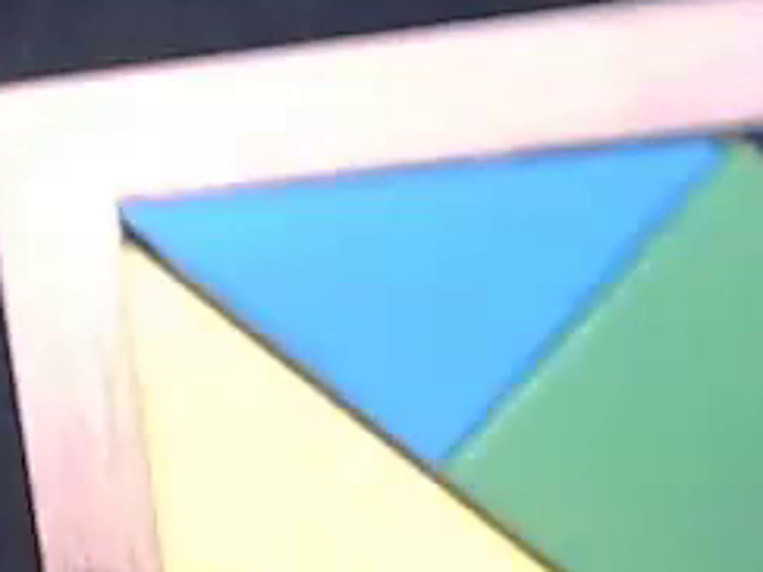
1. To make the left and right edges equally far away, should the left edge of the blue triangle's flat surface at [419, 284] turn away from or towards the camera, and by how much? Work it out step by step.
Normal (right, down, forward): (0.10, 0.13, -0.99)
Result: turn it 8 degrees away from the camera
